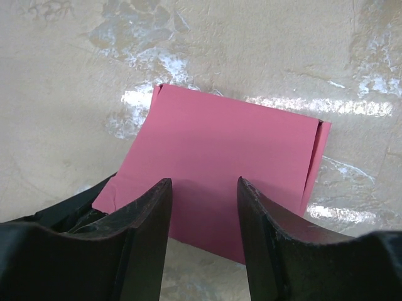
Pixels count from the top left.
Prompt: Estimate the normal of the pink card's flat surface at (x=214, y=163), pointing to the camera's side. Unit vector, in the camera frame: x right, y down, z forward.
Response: (-0.16, -0.38, -0.91)

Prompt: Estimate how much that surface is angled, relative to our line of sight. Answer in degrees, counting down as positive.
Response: -19

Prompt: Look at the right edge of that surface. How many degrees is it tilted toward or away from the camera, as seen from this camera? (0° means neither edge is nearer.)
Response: toward the camera by 6 degrees

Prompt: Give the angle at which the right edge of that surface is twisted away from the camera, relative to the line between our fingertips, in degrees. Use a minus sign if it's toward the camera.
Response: -8

